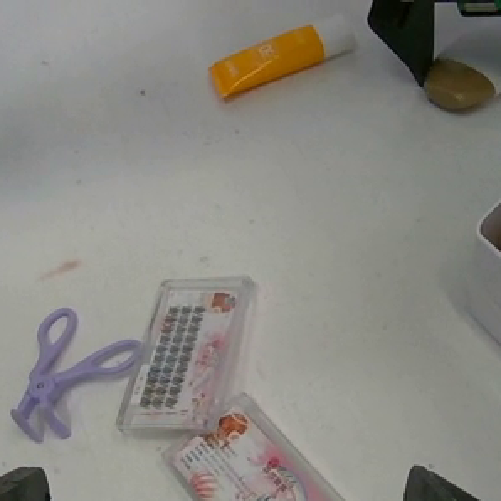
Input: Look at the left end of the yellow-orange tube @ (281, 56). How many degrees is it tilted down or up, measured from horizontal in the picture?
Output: 21° down
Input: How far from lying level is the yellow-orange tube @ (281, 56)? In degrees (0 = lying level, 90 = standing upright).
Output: 0°
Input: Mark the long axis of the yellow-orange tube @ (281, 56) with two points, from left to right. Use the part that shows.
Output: (213, 82) and (351, 30)
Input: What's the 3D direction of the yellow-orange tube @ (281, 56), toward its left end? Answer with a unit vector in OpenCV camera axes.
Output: [-0.94, 0.34, -0.05]
